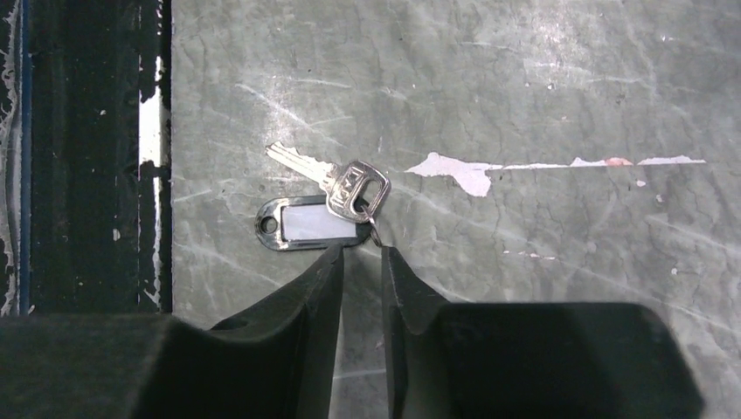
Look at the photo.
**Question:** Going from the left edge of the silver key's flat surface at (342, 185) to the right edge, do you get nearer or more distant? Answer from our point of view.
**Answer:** nearer

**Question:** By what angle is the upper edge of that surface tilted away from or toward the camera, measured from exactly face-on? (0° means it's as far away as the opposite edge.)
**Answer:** 6° away

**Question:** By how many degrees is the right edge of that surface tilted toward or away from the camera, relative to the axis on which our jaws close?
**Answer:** 4° toward

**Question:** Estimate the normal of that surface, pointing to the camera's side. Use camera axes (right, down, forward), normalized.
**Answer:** [-0.10, -0.03, -0.99]

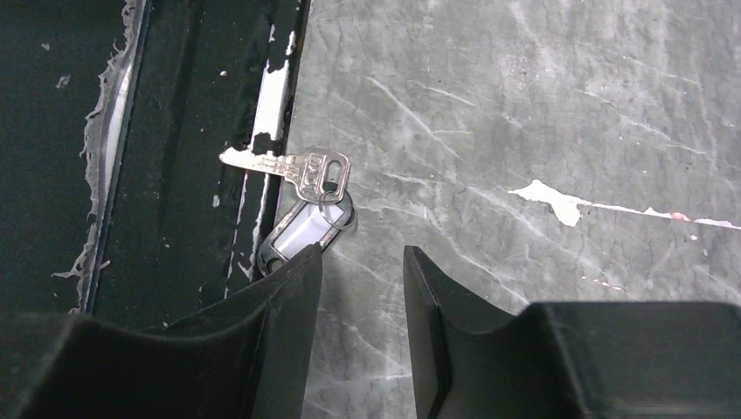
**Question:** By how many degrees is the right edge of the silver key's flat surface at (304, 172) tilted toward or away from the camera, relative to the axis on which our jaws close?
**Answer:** 8° away

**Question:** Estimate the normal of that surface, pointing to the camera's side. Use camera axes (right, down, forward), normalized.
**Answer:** [0.11, -0.08, -0.99]

